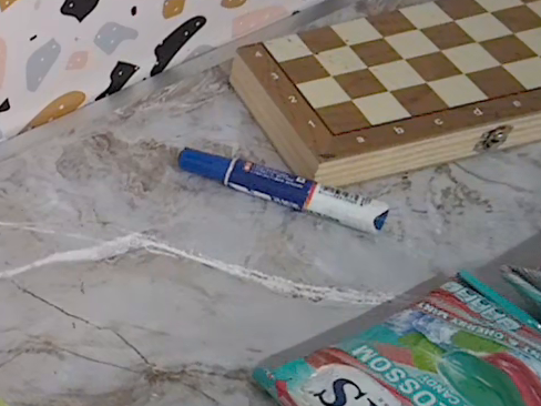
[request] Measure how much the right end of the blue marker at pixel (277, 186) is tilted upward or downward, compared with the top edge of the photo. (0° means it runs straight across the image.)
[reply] down by 18 deg
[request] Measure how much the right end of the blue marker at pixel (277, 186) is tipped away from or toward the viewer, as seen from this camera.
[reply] toward by 6 deg
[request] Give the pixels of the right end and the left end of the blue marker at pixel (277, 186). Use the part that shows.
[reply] (385, 221) and (179, 155)
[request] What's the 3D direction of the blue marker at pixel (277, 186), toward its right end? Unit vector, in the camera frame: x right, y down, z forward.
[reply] x=0.93, y=0.34, z=-0.10
